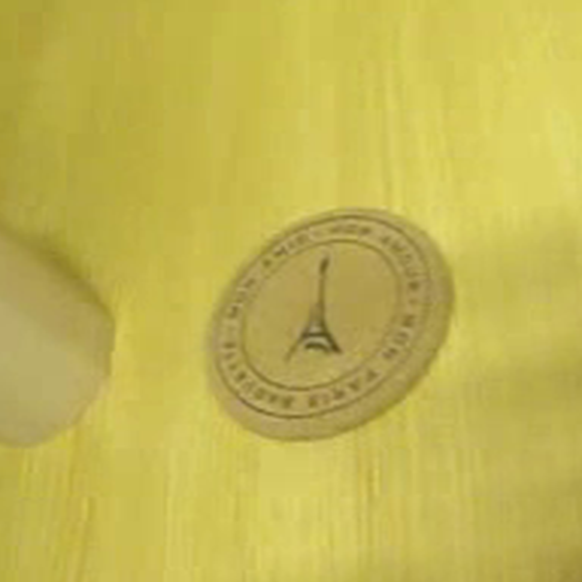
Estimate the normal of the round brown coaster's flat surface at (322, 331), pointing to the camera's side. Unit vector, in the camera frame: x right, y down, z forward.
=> x=-0.50, y=-0.48, z=-0.72
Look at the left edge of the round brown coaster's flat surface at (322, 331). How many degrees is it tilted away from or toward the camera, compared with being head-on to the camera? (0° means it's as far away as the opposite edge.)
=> 32 degrees away
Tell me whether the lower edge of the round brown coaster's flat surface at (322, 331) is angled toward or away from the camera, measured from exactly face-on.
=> Toward
